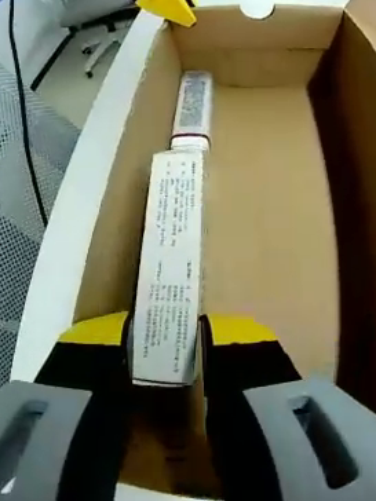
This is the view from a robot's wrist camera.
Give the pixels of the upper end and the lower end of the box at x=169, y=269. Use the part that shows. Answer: x=178, y=150 and x=160, y=386
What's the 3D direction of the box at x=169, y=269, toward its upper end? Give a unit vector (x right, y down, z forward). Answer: (0.05, -0.95, 0.32)
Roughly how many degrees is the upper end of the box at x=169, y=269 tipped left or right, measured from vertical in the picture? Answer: Right by 4 degrees.
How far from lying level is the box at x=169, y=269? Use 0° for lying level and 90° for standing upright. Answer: 1 degree.
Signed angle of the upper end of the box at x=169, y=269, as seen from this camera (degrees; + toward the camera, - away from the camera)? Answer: -17
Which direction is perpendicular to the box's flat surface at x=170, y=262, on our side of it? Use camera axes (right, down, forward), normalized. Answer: (-0.09, -0.32, -0.94)
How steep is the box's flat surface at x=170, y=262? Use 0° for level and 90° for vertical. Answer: 5 degrees.
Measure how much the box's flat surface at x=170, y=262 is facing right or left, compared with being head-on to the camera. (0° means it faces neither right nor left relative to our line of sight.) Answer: Left by 8 degrees.
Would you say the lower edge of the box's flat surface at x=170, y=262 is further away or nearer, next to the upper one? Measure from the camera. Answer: Nearer.
